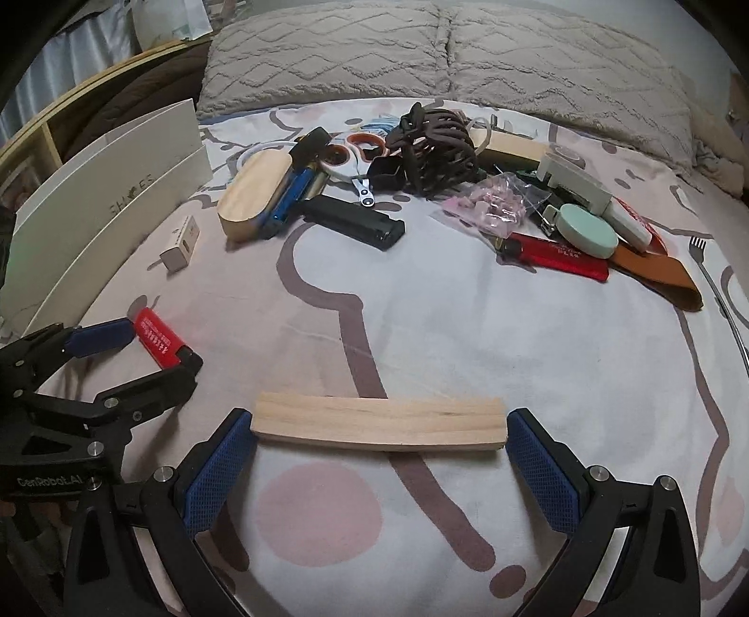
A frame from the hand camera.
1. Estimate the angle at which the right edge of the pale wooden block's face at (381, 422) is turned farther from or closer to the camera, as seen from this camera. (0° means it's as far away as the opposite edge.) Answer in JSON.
{"direction": "closer", "degrees": 4}
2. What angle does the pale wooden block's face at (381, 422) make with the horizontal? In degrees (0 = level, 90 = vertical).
1 degree
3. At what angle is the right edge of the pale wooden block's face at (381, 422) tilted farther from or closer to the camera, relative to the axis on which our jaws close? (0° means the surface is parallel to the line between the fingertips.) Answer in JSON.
{"direction": "closer", "degrees": 4}
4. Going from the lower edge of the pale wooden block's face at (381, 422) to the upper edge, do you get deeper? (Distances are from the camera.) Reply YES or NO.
YES
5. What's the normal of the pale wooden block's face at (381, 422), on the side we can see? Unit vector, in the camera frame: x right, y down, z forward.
[-0.09, -0.65, -0.76]
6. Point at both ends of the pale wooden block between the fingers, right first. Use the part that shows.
(507, 425) and (251, 413)
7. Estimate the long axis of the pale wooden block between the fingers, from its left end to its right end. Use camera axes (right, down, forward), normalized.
[0.99, 0.01, -0.12]
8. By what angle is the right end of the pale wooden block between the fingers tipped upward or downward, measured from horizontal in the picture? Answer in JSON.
{"direction": "down", "degrees": 3}
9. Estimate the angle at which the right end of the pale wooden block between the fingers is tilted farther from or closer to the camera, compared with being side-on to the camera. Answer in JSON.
{"direction": "closer", "degrees": 7}
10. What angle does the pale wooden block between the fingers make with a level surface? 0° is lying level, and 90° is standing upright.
1 degree
